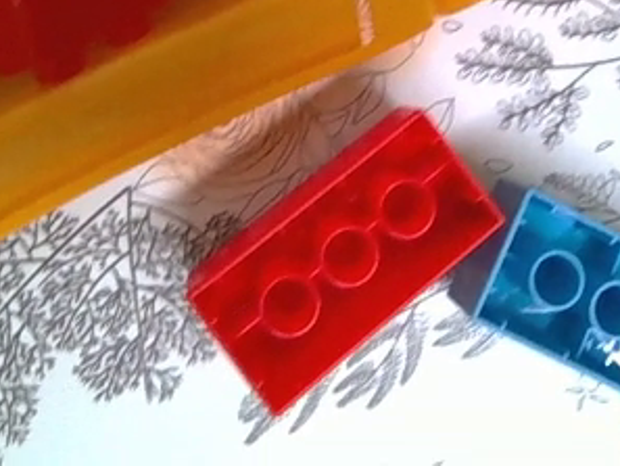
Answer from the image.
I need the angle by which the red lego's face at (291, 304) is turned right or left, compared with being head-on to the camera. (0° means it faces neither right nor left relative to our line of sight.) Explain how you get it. Normal (right, down, forward): x=0.10, y=0.09, z=-0.99
Result: right by 5 degrees
